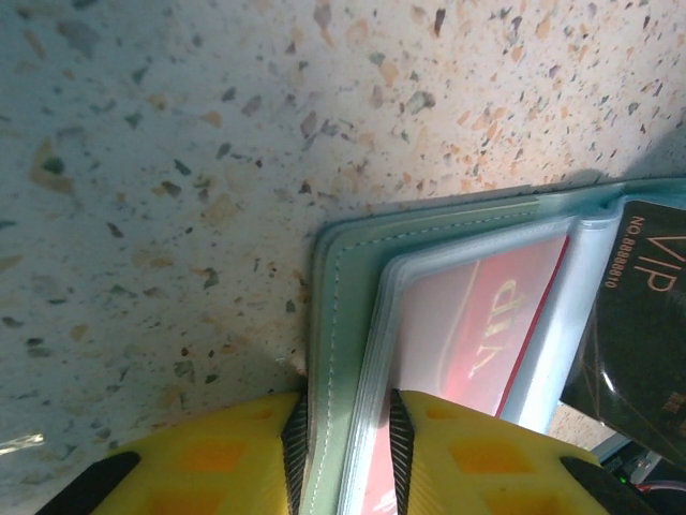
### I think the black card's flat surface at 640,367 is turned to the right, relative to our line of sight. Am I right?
No

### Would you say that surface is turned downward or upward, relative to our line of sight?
Downward

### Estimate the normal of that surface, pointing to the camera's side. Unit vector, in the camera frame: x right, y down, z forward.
x=-0.83, y=0.26, z=-0.50

